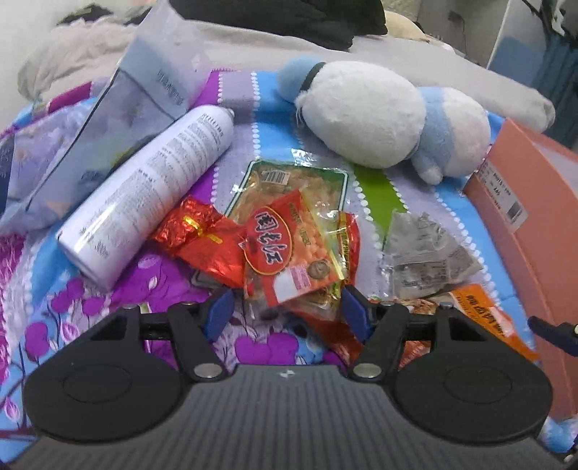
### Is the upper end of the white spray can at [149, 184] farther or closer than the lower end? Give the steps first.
Ends: upper [230, 109]; lower [79, 269]
Axis, lower to upper (right, down, forward): (0.33, -0.73, 0.60)
Result: farther

